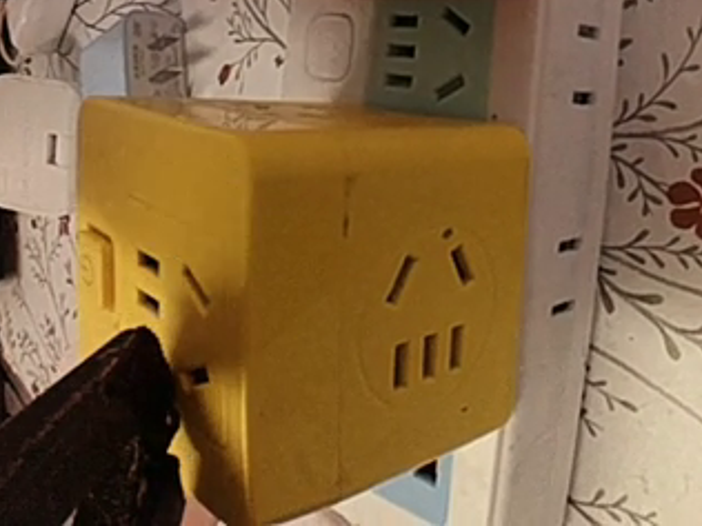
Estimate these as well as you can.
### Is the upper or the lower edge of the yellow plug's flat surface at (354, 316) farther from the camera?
the lower edge

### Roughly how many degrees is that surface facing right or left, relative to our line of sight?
right by 43°

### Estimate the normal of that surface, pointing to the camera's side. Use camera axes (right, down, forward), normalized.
x=0.65, y=0.23, z=-0.72

